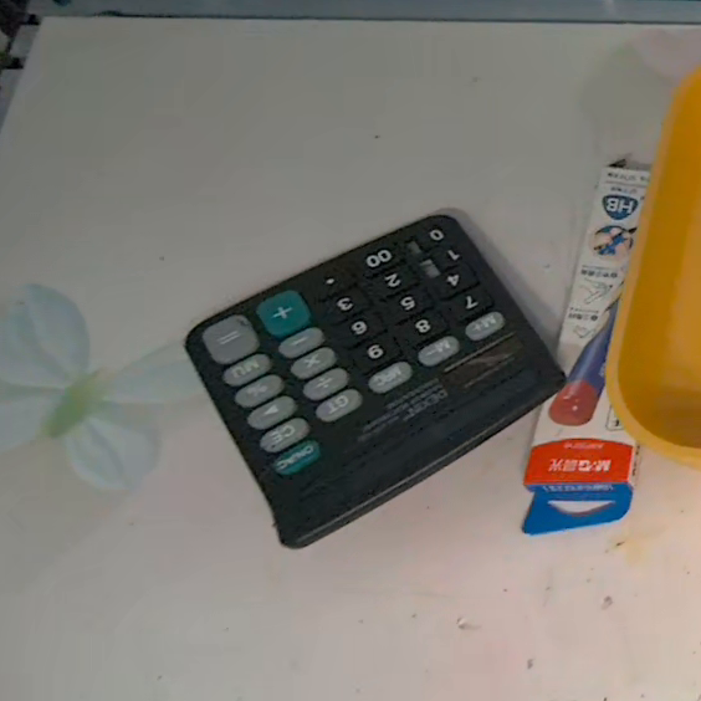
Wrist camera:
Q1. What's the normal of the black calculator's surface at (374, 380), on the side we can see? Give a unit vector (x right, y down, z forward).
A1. (-0.40, -0.50, -0.77)

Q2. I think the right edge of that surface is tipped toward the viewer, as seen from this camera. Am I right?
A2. Yes.

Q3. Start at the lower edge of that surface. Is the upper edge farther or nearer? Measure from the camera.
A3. Farther.

